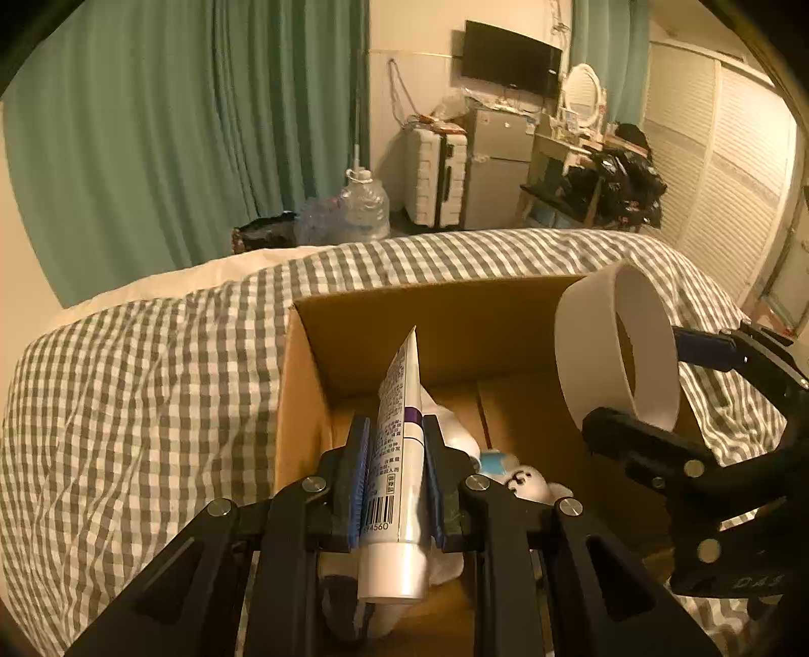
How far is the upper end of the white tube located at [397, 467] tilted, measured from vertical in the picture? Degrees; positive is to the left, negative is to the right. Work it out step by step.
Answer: Ends: upper [405, 327]; lower [388, 603]
Result: -3
